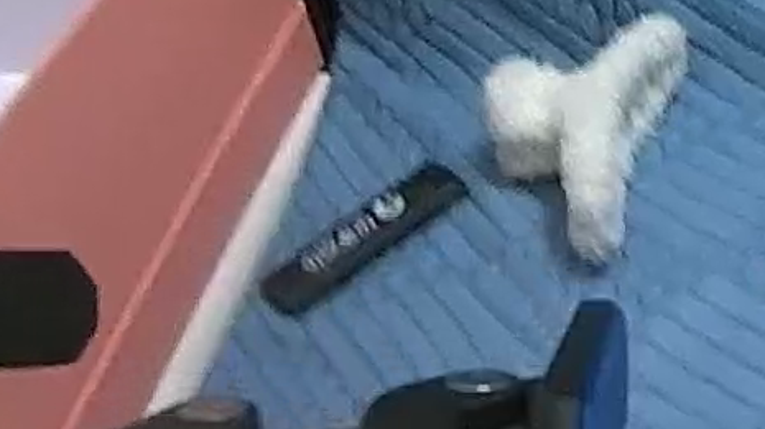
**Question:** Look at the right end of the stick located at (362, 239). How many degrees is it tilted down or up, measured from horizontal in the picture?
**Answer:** Up by 36 degrees.

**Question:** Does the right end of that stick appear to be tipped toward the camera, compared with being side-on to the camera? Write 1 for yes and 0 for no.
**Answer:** 0

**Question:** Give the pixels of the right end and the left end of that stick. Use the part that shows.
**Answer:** (456, 170) and (268, 308)

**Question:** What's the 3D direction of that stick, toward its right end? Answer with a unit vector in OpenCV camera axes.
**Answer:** x=0.77, y=-0.56, z=0.30

